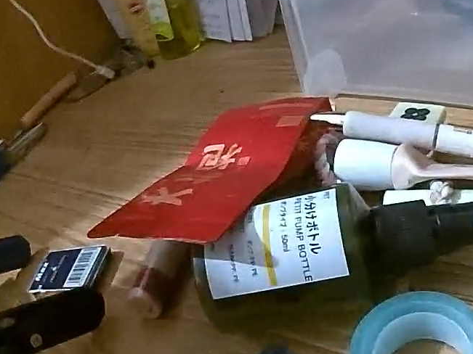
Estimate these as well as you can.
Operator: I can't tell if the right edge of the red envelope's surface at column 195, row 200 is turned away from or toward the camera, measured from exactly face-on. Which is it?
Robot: toward
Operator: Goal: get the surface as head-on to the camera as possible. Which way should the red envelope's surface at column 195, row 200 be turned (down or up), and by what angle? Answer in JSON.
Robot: {"turn": "down", "degrees": 69}
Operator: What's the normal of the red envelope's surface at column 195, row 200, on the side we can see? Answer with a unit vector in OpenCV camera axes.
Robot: [-0.16, -0.93, -0.32]
